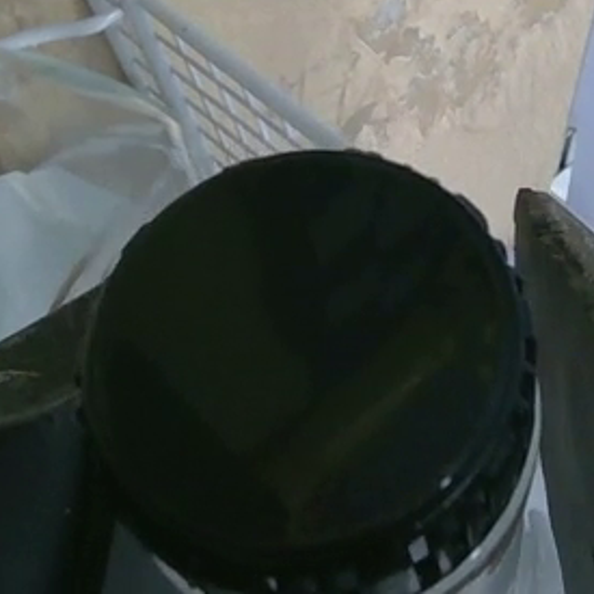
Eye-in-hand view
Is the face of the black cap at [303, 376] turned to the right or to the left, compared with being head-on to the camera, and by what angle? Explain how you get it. Normal (right, down, forward): [-0.04, -0.47, -0.88]
Result: 2° to the left
